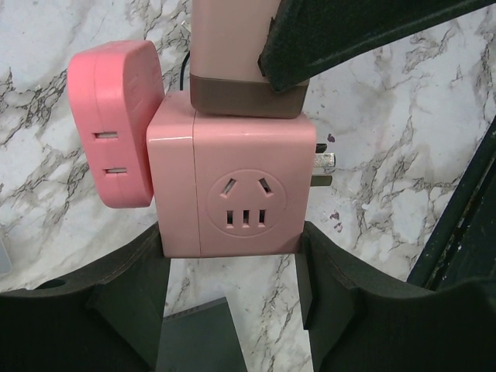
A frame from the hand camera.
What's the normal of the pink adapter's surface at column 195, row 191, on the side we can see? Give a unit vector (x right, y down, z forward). x=0.09, y=0.47, z=-0.88
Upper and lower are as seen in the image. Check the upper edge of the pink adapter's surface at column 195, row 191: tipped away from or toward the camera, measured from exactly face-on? Toward.
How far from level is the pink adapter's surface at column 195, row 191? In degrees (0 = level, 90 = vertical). 39 degrees.
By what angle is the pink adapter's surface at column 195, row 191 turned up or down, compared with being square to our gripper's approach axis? 21 degrees up.
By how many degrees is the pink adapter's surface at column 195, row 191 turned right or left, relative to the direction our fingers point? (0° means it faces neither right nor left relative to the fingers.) 6 degrees right.
